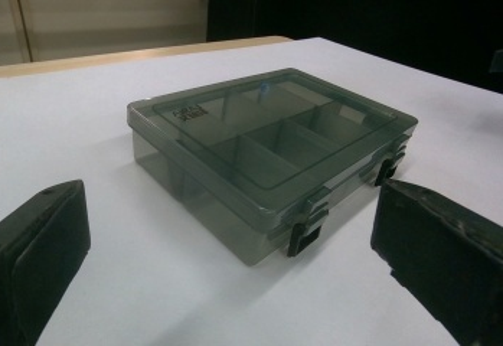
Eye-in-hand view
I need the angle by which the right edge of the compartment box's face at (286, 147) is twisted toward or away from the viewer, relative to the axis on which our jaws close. 6 deg away
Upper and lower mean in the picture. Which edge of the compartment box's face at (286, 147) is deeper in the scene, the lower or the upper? upper
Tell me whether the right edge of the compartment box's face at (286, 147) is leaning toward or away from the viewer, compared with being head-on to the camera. away
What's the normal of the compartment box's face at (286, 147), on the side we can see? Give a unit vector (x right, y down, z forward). [0.19, -0.82, -0.55]
